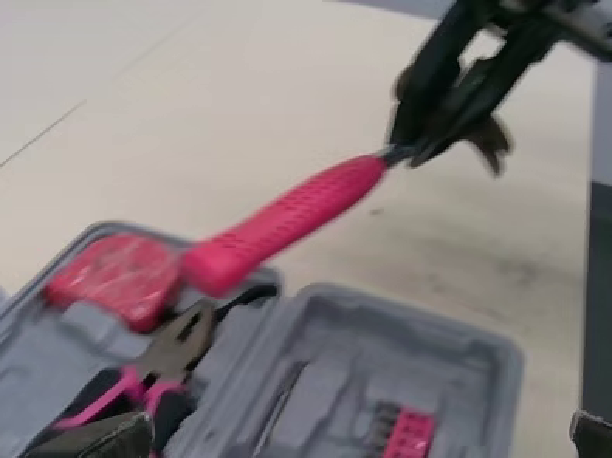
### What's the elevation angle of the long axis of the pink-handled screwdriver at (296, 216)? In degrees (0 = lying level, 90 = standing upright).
10 degrees.

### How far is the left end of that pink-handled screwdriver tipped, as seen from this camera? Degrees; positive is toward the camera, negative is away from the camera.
32

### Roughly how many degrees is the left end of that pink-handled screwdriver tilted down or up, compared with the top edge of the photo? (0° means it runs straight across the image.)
32 degrees down.

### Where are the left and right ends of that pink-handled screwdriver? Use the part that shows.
(188, 284) and (409, 145)

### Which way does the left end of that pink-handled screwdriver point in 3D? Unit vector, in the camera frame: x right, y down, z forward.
x=-0.73, y=0.46, z=-0.51

